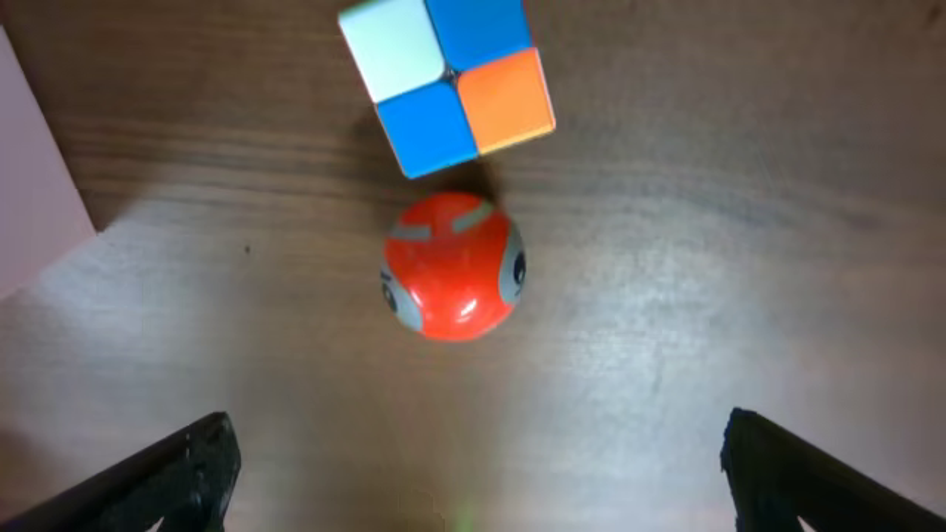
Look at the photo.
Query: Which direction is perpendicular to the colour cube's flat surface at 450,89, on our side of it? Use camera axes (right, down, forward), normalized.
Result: x=0.01, y=0.52, z=-0.85
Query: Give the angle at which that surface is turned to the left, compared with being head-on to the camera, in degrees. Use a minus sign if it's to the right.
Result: 2
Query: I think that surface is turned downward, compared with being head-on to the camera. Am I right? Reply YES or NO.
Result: YES
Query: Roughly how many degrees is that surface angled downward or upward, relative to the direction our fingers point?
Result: 7° down
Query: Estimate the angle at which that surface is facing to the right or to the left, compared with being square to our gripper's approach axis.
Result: 0°
